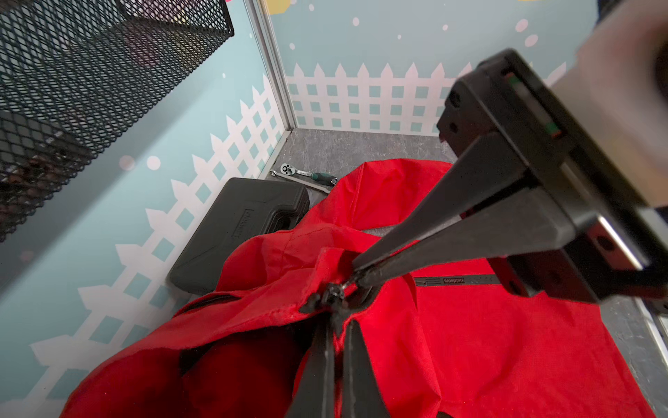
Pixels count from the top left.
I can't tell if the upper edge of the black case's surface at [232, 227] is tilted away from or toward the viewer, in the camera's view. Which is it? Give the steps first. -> Normal (right, down, forward): (-0.15, -0.58, -0.80)
Result: away
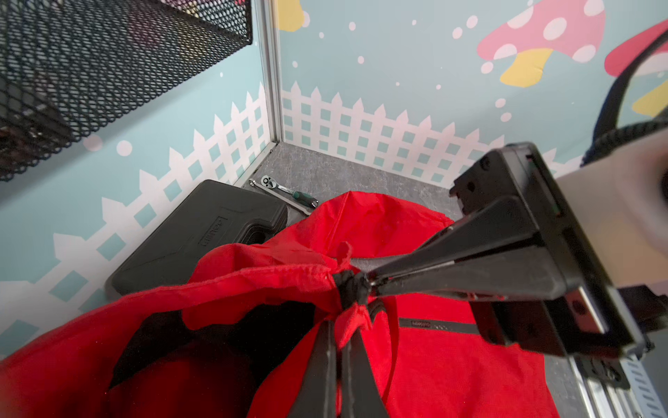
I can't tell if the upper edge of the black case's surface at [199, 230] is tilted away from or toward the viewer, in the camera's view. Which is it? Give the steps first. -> Normal (right, down, forward): (0.08, -0.64, -0.76)
Result: away
